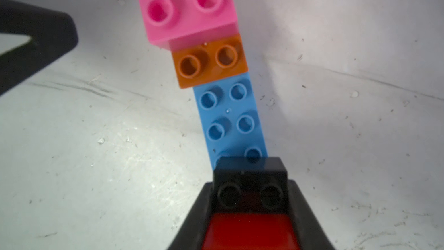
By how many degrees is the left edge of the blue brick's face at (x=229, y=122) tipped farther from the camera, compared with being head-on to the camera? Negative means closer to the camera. 5
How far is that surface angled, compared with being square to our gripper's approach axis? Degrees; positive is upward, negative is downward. 25
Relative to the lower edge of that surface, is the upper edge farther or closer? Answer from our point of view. closer
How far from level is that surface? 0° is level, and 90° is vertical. 2°
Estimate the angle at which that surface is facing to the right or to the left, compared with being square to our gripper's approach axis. to the right by 1°
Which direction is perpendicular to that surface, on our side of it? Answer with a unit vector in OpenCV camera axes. x=-0.12, y=0.23, z=-0.97
